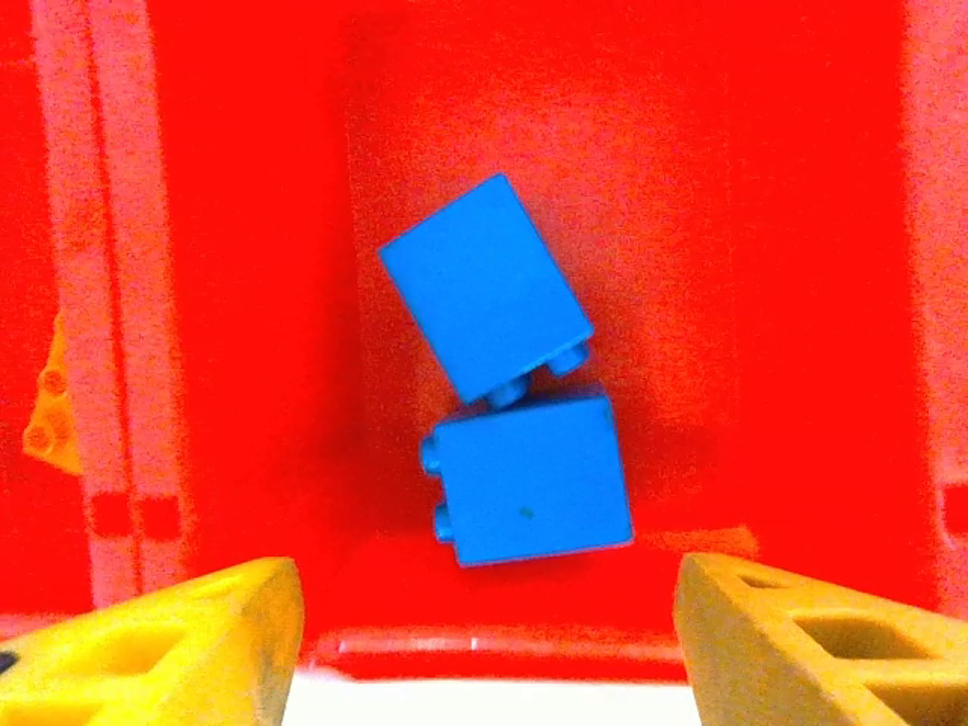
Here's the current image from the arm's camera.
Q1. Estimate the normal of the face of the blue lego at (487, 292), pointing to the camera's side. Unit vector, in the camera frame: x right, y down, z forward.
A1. (-0.14, 0.08, -0.99)

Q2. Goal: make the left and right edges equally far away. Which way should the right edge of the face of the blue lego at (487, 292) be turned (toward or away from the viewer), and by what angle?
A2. Turn it away from the viewer by 7 degrees.

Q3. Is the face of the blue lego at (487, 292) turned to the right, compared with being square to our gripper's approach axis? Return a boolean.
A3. False

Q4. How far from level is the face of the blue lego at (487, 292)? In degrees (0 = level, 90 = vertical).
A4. 1 degree.

